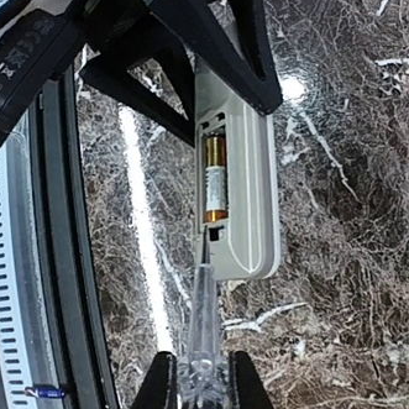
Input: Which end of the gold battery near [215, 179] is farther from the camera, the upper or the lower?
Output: the upper end
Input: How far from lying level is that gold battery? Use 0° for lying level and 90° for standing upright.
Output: 6°
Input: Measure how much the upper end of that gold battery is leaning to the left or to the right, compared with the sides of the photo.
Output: to the left by 2°
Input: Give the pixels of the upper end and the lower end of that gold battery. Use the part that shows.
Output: [214, 135] and [217, 222]
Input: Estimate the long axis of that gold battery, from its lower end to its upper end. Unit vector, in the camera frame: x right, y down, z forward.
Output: x=-0.02, y=-0.96, z=0.27
